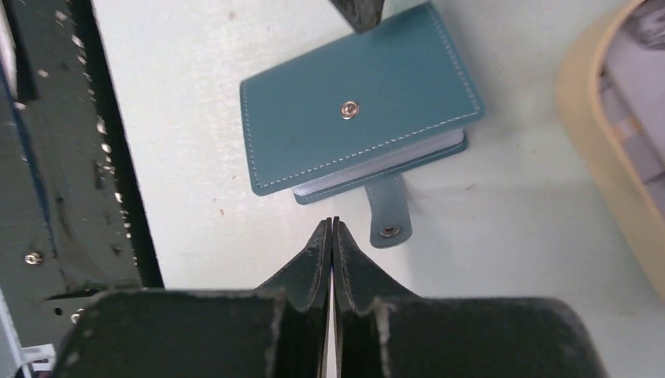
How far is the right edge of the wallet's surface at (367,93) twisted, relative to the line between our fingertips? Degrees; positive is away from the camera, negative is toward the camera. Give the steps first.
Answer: Normal (right, down, forward): (-0.29, -0.39, -0.88)
Line between the fingertips: (1.00, 0.00, 0.00)
Result: -17
